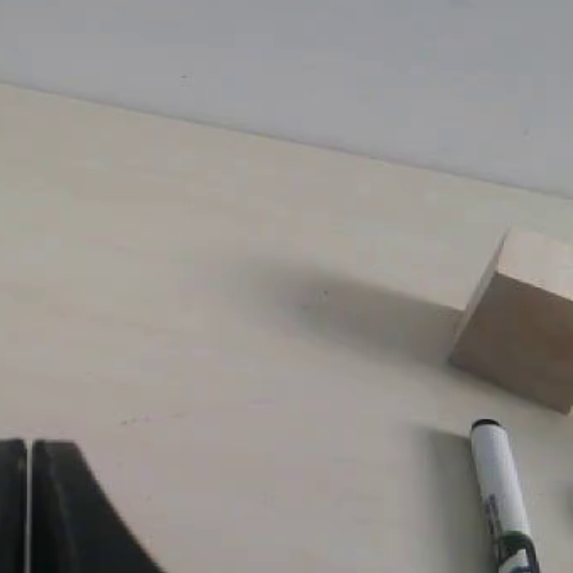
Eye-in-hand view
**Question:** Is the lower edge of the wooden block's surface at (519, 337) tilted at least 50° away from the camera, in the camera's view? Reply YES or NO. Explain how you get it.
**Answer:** Normal (right, down, forward): x=-0.30, y=0.45, z=-0.84
Result: NO

